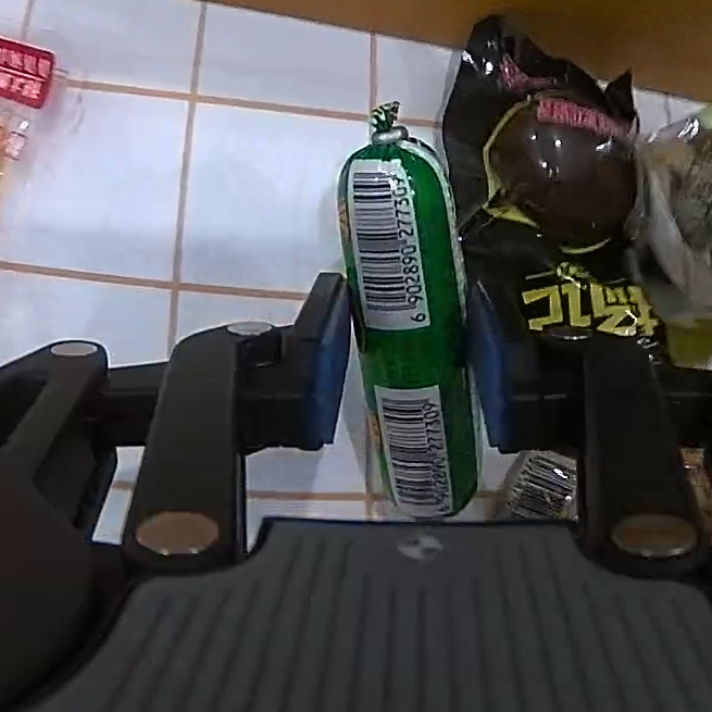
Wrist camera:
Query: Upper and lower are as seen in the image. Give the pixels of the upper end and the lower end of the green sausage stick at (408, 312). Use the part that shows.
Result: (373, 105) and (446, 517)
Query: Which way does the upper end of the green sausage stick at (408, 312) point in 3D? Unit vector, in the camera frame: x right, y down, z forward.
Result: (-0.17, -0.95, -0.27)
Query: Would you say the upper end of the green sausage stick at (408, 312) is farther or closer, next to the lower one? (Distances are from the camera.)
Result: Closer
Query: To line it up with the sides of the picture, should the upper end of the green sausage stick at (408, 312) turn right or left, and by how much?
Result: Turn it right by 10 degrees
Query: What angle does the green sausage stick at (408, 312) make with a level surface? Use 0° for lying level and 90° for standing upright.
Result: 18 degrees
